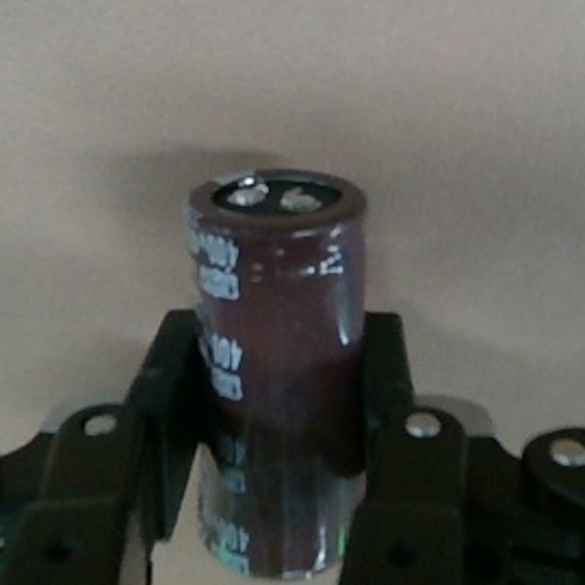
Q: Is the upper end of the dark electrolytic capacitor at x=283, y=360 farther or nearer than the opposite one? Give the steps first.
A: Ends: upper x=275, y=170; lower x=292, y=577
Axis, lower to upper (right, down, forward): [-0.04, -0.90, -0.44]
Result: nearer
